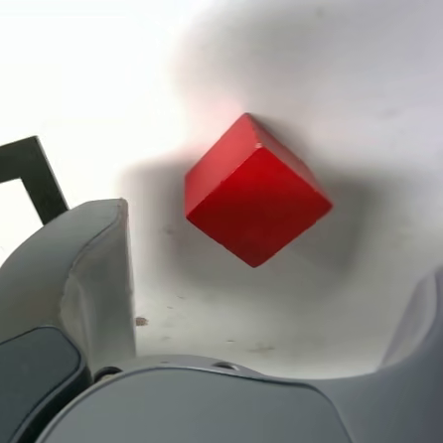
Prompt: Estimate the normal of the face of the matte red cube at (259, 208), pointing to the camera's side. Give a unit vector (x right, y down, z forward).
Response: [0.11, 0.52, -0.85]

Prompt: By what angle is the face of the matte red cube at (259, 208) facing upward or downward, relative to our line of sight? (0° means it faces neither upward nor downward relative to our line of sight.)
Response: 30° downward.

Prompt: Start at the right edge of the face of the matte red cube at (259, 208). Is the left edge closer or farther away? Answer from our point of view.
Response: Closer.

